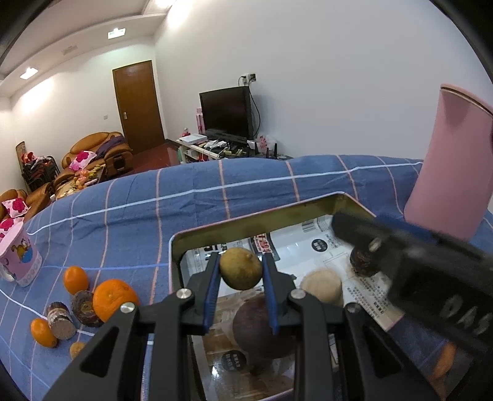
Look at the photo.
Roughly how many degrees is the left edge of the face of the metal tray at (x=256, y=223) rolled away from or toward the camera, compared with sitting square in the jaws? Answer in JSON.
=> {"direction": "toward", "degrees": 17}
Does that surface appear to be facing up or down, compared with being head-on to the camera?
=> Down
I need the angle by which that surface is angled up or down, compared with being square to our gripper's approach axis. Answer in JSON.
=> {"direction": "down", "degrees": 25}
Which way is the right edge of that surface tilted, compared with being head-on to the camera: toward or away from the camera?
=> Away
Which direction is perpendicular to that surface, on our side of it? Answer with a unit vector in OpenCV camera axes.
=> x=0.32, y=0.58, z=-0.75
